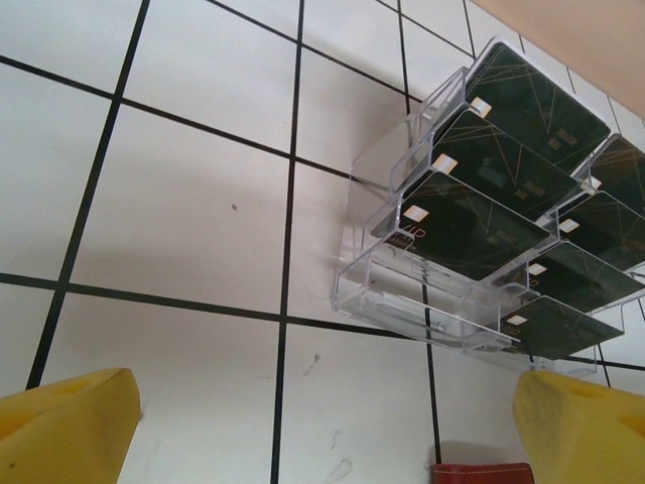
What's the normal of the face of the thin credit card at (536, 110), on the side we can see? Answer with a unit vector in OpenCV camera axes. (0.10, 0.56, -0.82)
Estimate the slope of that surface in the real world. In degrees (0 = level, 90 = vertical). 59 degrees
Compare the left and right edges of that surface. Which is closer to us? the left edge
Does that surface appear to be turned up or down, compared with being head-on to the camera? down
